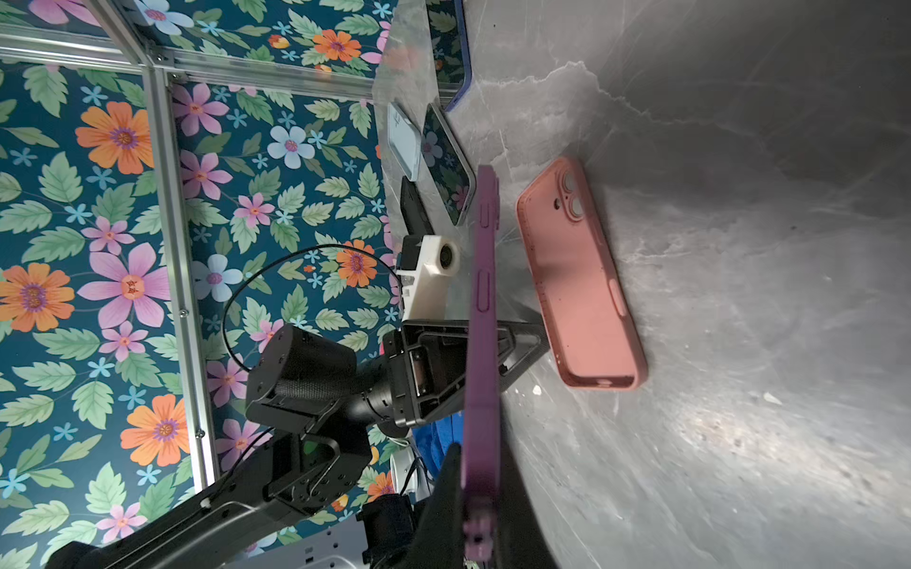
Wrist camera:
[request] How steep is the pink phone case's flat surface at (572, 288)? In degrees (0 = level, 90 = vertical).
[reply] 2°
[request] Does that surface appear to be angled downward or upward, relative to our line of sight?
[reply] Down
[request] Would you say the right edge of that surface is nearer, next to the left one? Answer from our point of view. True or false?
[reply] True
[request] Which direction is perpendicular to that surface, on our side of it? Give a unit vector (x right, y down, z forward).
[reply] x=-0.90, y=0.15, z=-0.41
